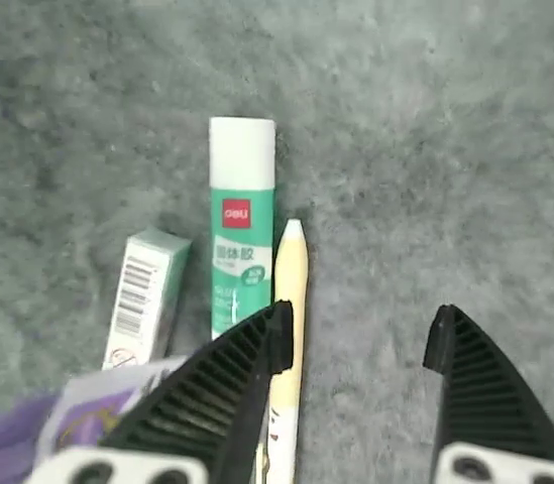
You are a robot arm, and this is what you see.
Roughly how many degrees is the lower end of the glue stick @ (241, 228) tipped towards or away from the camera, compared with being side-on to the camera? away by 6°
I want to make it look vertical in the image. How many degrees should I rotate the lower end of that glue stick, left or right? turn it left by 1°
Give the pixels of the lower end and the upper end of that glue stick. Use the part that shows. (243, 337) and (240, 117)
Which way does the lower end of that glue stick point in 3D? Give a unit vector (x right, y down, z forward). x=0.00, y=0.99, z=0.13
